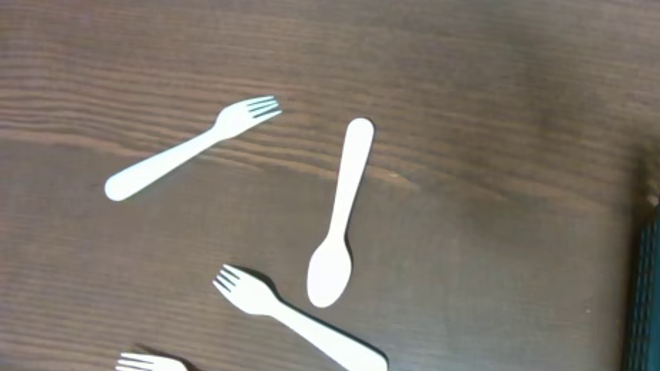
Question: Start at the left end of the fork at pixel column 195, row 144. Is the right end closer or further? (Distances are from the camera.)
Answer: Closer

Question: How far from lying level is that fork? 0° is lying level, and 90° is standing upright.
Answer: 0°

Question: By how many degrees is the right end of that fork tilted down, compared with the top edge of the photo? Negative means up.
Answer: -30

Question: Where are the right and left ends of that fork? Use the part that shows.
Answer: column 274, row 98 and column 106, row 194

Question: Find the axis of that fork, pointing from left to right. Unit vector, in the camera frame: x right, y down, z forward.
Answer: (0.85, -0.52, -0.09)

